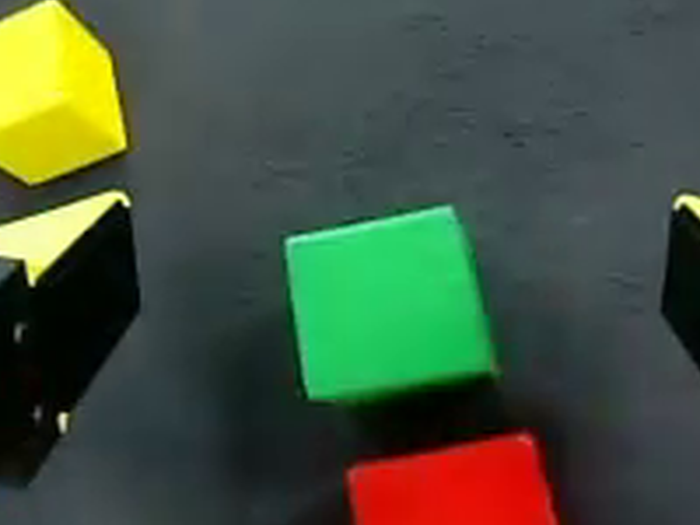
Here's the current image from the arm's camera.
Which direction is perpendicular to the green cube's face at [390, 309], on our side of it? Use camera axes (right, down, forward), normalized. x=-0.22, y=-0.21, z=-0.95
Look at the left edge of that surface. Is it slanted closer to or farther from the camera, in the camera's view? farther from the camera
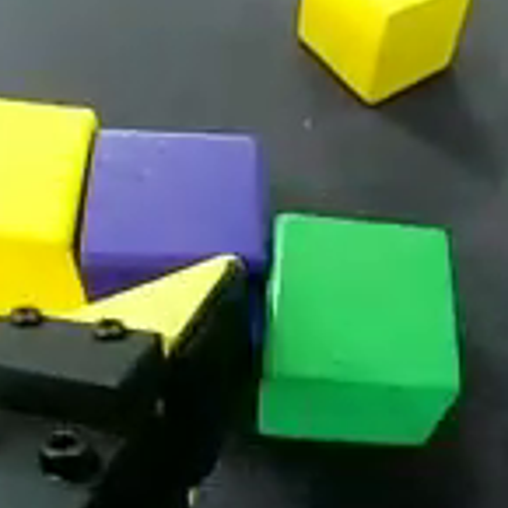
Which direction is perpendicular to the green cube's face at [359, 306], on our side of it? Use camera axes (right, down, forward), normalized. x=0.03, y=-0.52, z=-0.85
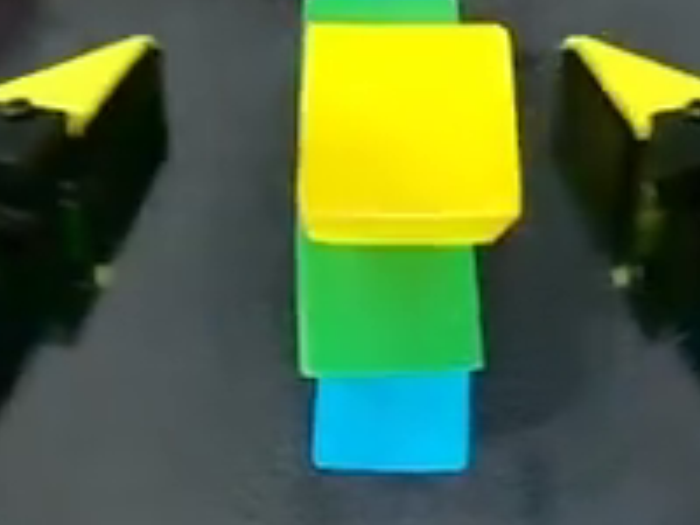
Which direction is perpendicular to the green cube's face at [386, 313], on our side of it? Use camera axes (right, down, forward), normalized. x=-0.03, y=-0.08, z=-1.00
